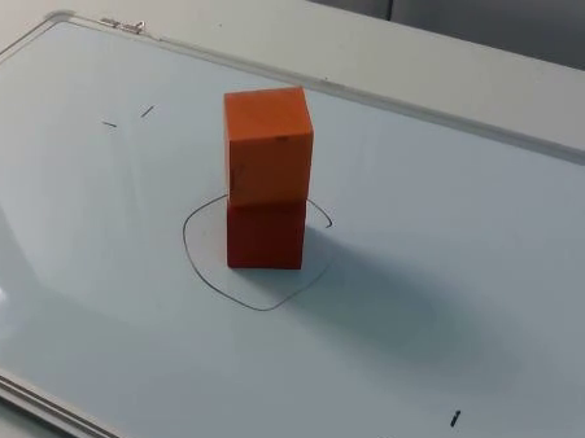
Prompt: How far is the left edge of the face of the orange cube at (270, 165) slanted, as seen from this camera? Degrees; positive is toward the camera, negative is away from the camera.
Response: 6

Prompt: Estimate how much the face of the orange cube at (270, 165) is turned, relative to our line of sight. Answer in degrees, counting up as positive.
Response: -35

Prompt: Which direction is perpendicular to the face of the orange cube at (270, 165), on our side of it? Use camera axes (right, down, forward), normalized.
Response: [0.10, 0.62, -0.78]

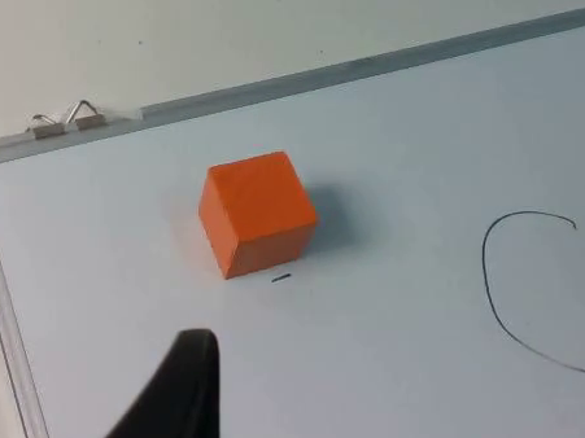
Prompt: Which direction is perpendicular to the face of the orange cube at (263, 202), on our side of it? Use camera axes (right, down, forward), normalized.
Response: [0.21, -0.48, -0.85]

